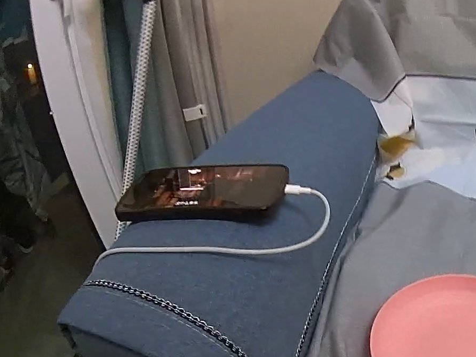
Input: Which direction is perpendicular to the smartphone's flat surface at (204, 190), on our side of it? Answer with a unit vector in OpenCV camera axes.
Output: [-0.14, -0.85, -0.50]
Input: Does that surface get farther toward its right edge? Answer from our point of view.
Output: no
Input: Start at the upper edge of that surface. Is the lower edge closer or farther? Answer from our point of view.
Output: closer
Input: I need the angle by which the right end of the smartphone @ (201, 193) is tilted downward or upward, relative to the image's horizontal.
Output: up by 3°
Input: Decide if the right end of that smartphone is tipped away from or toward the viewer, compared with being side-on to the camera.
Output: toward
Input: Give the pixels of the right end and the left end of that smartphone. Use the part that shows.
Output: (288, 190) and (115, 200)
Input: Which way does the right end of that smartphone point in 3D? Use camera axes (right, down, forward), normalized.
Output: [0.96, 0.00, -0.27]
